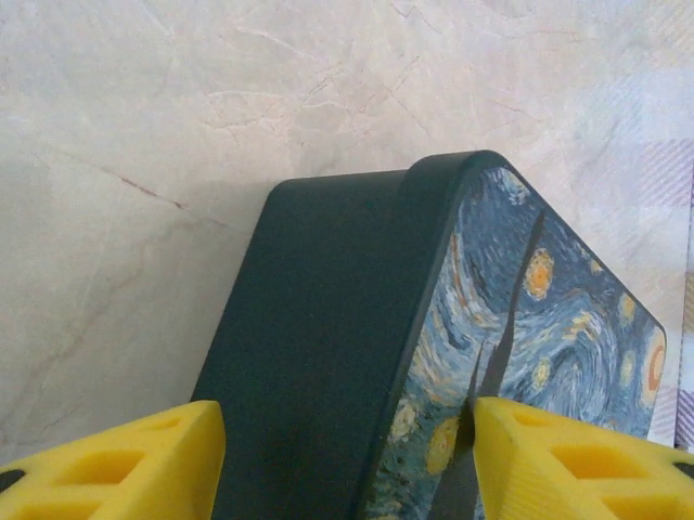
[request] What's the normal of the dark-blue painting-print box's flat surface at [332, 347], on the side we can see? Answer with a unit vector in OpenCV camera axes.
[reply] x=-0.71, y=-0.34, z=-0.61
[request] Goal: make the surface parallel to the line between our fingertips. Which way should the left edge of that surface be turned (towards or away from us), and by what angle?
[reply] turn it towards us by 46 degrees
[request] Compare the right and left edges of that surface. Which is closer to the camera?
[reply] right
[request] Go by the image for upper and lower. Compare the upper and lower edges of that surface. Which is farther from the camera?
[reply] upper
